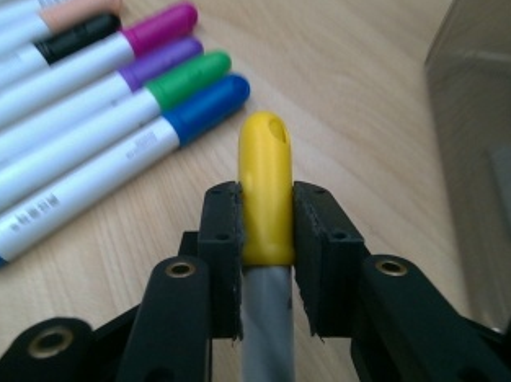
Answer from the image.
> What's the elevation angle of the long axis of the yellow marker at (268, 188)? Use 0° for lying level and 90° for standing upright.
5 deg
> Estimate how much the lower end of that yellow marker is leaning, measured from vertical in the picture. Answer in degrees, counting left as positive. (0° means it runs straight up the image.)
-1
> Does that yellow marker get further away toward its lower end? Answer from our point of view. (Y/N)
N
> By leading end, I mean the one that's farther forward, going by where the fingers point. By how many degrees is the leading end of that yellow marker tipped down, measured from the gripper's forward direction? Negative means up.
-47
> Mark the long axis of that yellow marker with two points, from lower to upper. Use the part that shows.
(269, 265) and (266, 111)
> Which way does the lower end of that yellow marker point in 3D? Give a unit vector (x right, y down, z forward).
(0.00, 0.91, -0.42)
